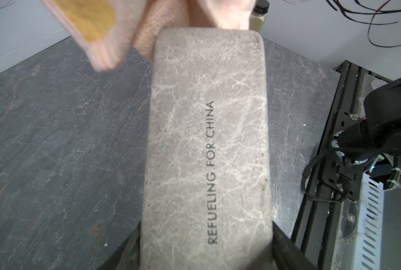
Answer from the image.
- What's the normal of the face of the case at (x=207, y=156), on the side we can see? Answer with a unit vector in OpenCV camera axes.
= x=-0.03, y=-0.20, z=-0.98
